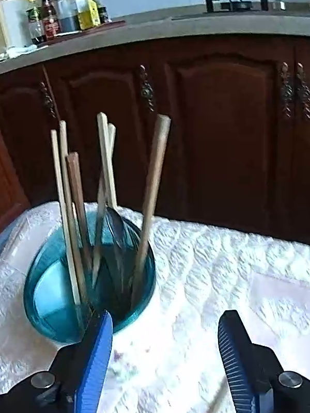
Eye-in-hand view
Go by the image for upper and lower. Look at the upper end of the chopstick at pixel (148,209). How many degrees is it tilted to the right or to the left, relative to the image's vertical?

9° right

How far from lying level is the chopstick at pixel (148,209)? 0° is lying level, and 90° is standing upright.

68°

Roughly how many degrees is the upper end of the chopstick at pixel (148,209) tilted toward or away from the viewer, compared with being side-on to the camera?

24° toward

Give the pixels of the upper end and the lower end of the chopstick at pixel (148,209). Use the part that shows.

(164,115) and (133,305)

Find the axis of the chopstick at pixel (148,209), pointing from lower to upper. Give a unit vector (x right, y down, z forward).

(0.16, -0.92, -0.36)

